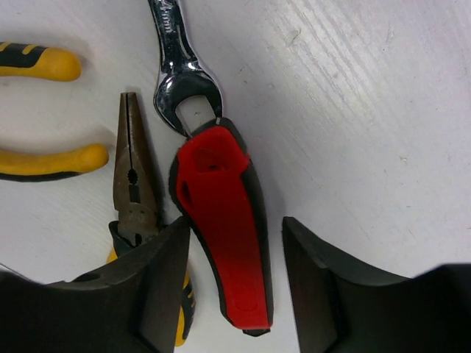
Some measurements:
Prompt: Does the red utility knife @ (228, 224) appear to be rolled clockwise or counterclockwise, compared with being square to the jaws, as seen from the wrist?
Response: Counterclockwise

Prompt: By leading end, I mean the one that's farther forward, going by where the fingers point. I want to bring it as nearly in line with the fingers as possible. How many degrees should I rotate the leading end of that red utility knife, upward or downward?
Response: Turn it downward by 75°

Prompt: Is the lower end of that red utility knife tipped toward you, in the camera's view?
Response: Nope

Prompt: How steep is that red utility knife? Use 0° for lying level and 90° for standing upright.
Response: 3°

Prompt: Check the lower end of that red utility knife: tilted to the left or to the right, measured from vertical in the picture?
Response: To the right

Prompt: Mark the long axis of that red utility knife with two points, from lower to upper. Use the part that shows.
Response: (260, 335) and (199, 122)

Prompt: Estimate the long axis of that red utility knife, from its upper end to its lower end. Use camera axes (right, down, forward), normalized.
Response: [0.20, 0.83, 0.52]

